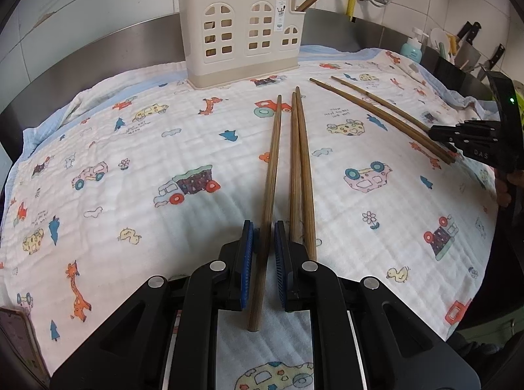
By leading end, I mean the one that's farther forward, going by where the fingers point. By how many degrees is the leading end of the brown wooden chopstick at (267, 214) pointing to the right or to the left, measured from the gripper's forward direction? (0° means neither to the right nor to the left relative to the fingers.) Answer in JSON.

{"direction": "right", "degrees": 7}

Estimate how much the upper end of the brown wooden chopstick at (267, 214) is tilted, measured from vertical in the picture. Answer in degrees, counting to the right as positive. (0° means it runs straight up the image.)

6

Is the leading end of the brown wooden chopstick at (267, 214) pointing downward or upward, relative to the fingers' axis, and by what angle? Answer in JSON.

{"direction": "up", "degrees": 35}

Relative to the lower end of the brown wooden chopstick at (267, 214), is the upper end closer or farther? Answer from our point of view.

farther

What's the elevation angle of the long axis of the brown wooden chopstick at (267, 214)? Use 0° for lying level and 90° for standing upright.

0°

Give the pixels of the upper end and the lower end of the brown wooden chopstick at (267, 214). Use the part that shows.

(279, 95) and (253, 331)

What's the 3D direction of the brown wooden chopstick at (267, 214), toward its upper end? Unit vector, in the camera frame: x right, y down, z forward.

(0.11, -0.82, 0.56)

